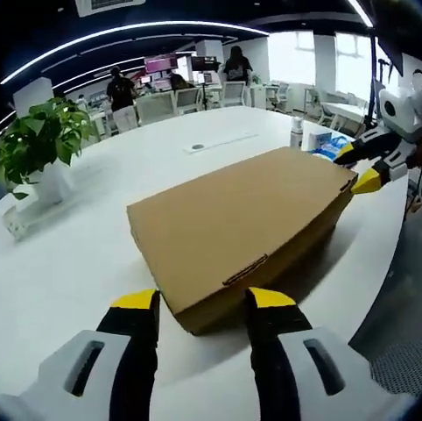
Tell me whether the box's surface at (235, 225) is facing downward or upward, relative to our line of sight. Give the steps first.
Normal (right, down, forward): [-0.12, -0.78, -0.62]
Result: up
